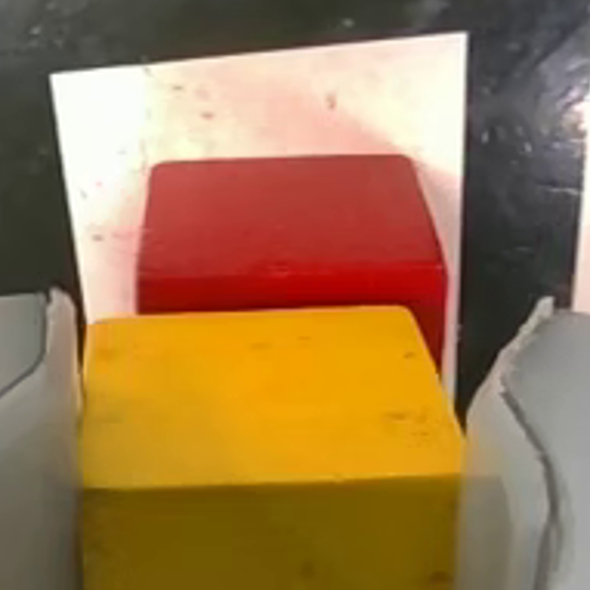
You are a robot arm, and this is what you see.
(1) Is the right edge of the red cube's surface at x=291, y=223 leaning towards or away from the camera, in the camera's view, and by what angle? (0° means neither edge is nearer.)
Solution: 0 degrees
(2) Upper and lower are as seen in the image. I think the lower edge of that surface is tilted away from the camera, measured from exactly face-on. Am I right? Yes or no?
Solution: no
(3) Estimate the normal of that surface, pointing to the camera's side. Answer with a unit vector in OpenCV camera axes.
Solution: x=0.01, y=-0.87, z=-0.49
